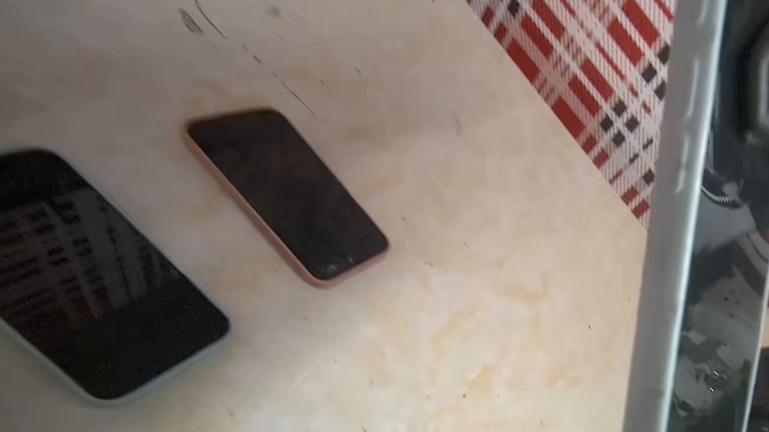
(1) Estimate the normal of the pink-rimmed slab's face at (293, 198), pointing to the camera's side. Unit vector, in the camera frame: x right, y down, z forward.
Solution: [0.28, -0.56, -0.78]
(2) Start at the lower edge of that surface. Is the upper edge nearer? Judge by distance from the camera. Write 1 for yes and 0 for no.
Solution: 0
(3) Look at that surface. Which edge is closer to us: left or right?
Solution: The left edge.
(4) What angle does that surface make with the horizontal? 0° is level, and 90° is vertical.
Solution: 1 deg.
